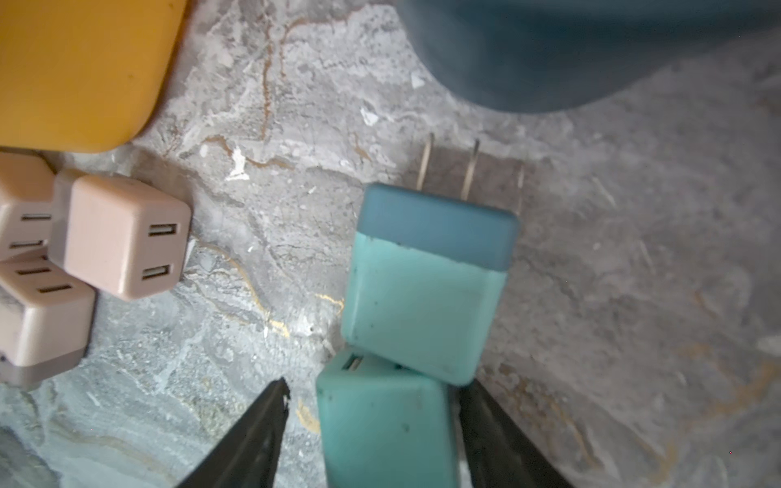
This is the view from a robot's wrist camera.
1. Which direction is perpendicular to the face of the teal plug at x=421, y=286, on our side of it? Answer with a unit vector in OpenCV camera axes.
[-0.25, 0.14, -0.96]
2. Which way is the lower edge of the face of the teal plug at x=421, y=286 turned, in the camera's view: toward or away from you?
away
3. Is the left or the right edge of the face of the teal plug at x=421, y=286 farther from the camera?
left
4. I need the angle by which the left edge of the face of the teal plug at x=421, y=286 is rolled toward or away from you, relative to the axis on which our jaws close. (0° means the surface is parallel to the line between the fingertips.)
16 degrees away
